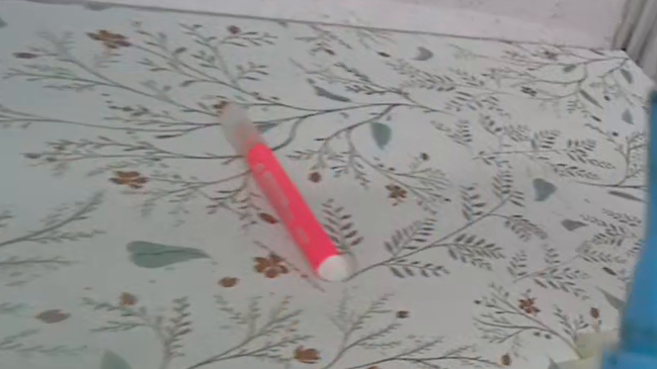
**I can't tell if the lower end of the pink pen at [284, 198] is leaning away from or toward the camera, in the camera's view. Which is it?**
Toward the camera

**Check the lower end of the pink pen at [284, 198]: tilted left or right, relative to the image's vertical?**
Right

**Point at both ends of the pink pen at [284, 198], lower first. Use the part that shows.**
[339, 282] and [224, 104]

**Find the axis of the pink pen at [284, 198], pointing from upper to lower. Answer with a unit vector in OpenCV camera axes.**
[0.38, 0.59, -0.71]

